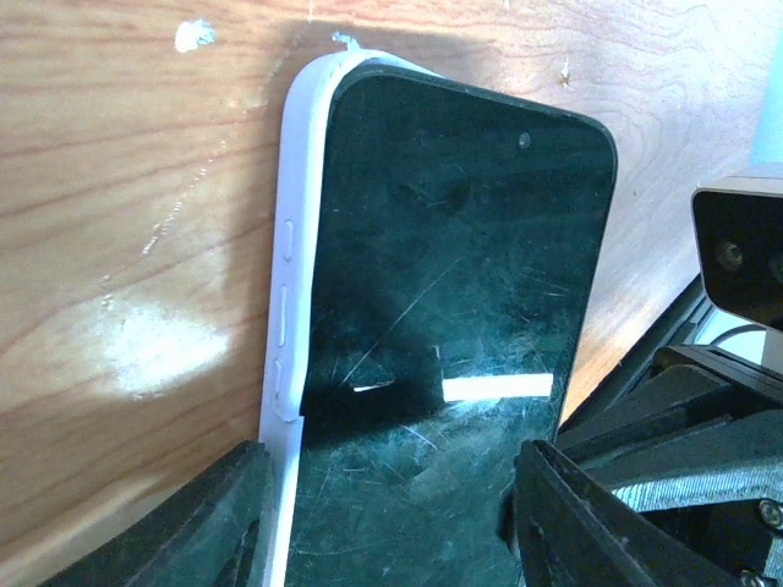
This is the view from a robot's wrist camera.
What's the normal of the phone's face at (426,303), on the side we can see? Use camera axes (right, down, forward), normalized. x=0.57, y=0.24, z=-0.79
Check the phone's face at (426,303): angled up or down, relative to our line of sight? Down
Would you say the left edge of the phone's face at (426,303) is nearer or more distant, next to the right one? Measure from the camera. Nearer
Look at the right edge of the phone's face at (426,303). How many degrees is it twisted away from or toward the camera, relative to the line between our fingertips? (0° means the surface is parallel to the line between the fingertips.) Away by 35°
